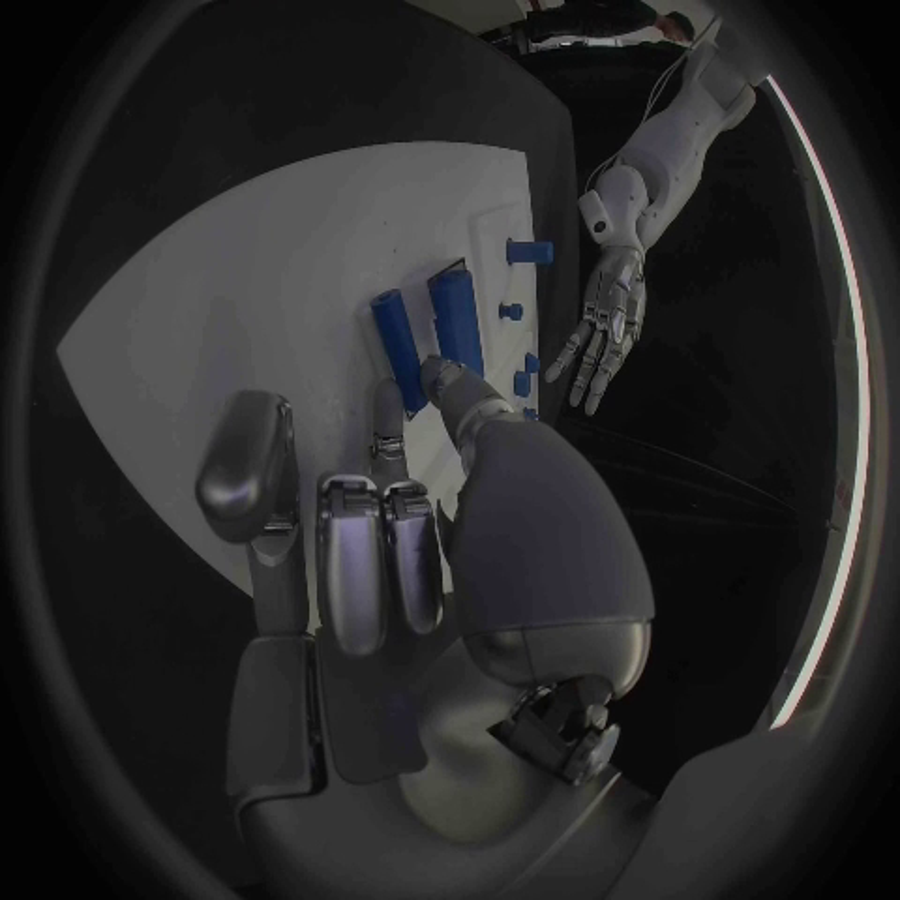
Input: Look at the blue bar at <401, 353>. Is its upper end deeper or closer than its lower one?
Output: closer
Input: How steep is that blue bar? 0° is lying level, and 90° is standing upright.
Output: 1 deg
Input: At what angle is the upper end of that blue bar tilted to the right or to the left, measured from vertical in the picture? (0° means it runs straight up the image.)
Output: left by 16 deg
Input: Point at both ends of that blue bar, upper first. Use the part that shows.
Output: <384, 294> and <418, 412>
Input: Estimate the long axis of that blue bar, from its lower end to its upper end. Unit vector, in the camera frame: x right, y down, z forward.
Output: (-0.23, -0.74, -0.63)
